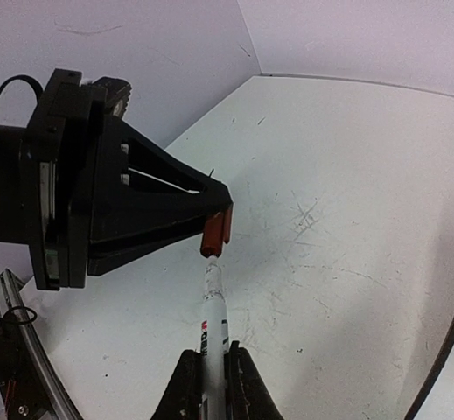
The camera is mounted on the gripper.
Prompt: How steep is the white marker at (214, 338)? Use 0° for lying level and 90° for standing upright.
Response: 20°

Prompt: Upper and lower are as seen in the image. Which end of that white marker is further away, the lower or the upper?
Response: upper

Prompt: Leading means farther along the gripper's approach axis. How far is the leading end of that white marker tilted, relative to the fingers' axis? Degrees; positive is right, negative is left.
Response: 0

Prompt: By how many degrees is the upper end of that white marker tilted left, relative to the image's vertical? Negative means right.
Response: 0

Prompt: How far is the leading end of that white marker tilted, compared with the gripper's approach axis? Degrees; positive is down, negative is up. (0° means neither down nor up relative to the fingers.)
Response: 3

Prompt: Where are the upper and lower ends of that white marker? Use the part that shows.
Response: (214, 256) and (214, 419)

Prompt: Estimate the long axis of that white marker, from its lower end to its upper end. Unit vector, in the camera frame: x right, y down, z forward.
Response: (-0.04, -0.40, 0.92)

